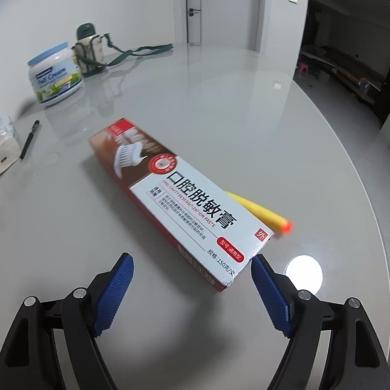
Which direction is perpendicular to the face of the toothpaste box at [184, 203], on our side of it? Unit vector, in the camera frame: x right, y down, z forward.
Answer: x=-0.02, y=-0.55, z=-0.83
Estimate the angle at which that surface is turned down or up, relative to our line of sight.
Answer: up by 31 degrees
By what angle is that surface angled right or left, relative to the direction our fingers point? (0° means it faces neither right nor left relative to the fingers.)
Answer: left by 3 degrees
